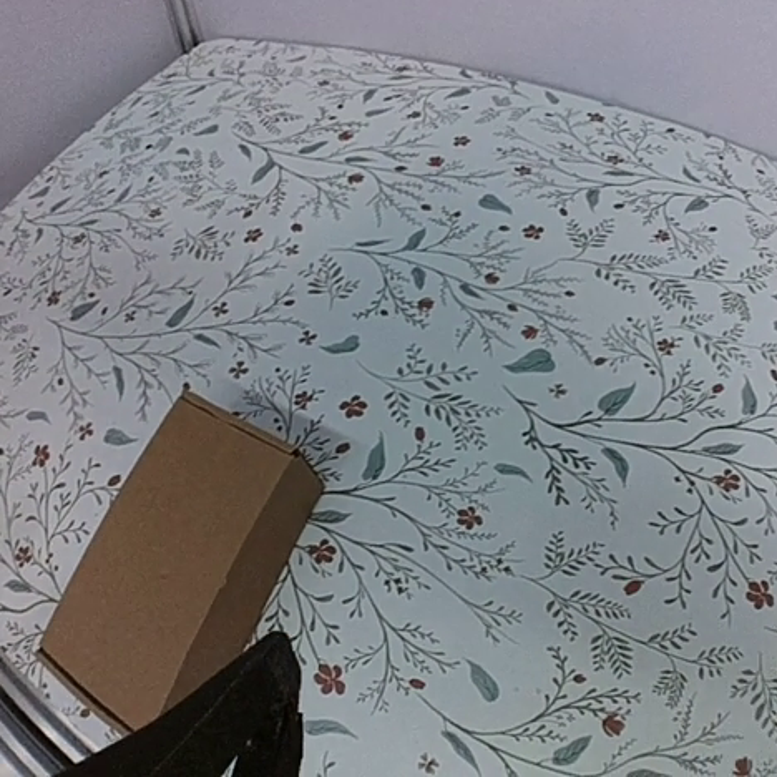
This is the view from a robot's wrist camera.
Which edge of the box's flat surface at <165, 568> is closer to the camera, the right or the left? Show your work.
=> Normal (right, down, forward): x=-0.15, y=-0.51, z=-0.85
Result: right
